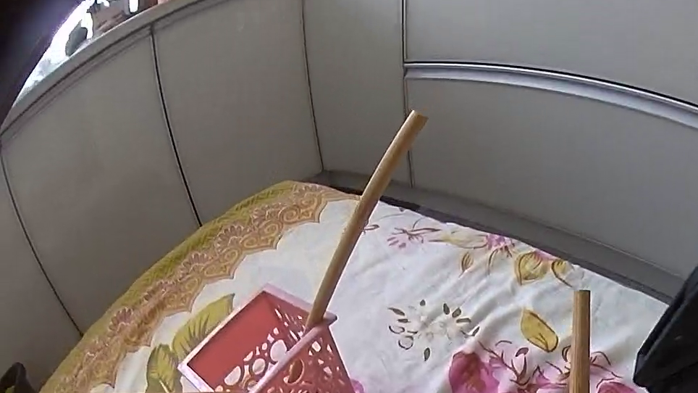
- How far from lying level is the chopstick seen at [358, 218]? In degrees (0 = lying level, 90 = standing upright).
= 54 degrees
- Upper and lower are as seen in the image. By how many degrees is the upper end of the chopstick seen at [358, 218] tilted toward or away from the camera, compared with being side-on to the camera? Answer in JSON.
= {"direction": "toward", "degrees": 24}
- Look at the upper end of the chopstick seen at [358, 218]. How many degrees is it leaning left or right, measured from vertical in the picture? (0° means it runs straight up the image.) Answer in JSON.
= {"direction": "right", "degrees": 27}
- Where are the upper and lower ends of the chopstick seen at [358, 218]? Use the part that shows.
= [420, 114] and [310, 329]
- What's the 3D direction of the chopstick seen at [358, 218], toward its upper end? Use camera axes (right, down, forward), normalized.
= (0.39, -0.86, -0.34)
